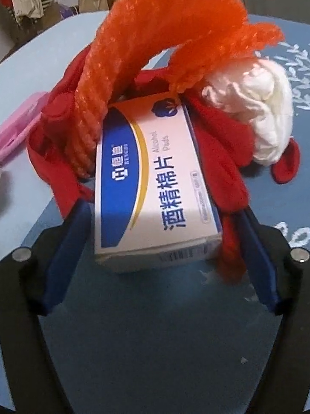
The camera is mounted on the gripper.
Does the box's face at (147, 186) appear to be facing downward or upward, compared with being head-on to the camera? Upward
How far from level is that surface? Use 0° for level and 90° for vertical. 2 deg
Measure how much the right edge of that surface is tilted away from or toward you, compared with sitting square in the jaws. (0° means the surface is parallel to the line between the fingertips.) Toward me by 9 deg
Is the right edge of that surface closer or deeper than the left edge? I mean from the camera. Closer
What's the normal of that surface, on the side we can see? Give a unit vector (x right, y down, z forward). [-0.17, -0.45, -0.88]
